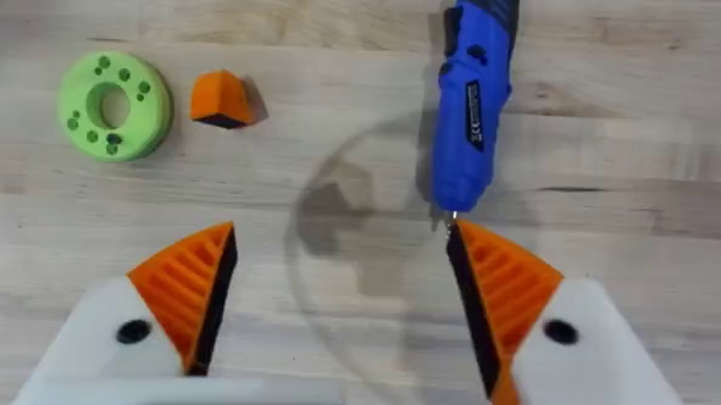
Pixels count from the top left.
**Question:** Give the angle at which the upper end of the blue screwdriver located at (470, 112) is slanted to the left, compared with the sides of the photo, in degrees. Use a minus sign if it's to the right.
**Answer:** -8

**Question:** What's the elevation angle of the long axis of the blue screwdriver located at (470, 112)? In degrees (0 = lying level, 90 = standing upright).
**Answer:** 3°

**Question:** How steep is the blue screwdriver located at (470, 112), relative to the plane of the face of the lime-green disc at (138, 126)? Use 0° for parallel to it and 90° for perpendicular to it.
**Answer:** 3°

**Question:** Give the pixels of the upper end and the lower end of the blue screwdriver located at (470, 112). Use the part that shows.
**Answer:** (486, 0) and (455, 212)

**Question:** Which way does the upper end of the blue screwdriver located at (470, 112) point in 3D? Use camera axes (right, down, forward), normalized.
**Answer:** (0.13, -0.99, -0.03)

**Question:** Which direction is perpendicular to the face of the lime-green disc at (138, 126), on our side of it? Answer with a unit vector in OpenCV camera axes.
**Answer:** (-0.02, 0.08, -1.00)

